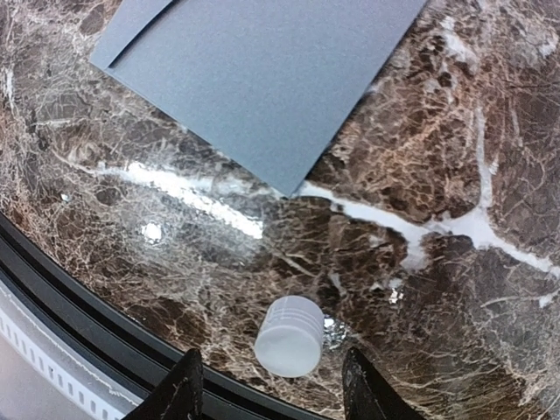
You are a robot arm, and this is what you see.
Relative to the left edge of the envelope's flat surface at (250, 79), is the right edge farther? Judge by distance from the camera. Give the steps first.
Normal (right, down, forward): (-0.17, 0.21, -0.96)
Result: No

